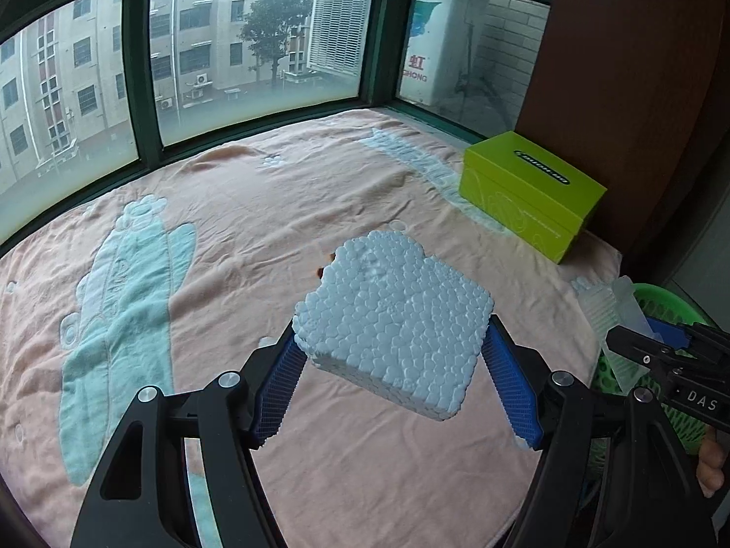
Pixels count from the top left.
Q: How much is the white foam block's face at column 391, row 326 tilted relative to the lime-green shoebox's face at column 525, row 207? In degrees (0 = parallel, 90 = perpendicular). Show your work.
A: Normal (right, down, forward): x=0.06, y=-0.46, z=-0.88
Other normal: x=-0.81, y=0.47, z=-0.35
Result: 88 deg
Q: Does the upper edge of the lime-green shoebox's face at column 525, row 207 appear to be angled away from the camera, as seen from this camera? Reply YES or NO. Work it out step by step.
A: Normal (right, down, forward): x=-0.81, y=0.47, z=-0.35
Result: NO
